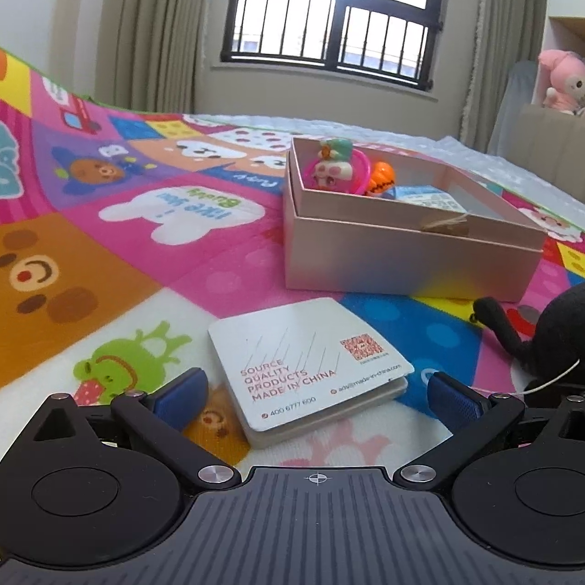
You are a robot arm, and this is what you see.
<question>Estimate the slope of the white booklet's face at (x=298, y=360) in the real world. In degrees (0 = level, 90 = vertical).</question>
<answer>7 degrees.</answer>
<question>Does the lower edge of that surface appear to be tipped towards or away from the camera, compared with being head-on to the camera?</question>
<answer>Towards.</answer>
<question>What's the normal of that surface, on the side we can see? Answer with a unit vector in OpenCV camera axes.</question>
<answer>x=-0.01, y=-0.85, z=-0.52</answer>
